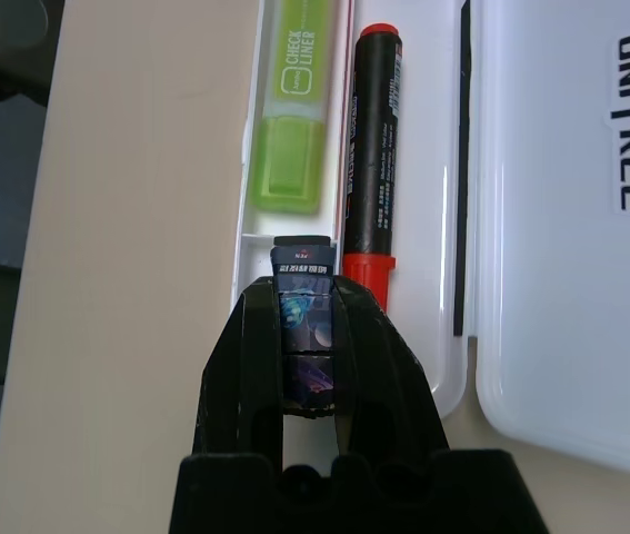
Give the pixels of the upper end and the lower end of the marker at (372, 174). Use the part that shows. (379, 23) and (365, 308)
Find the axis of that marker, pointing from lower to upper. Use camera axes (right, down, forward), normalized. x=0.07, y=-0.99, z=0.13
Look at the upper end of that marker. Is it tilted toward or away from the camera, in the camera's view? Away
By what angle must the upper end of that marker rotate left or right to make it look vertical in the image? Turn it left by 3 degrees
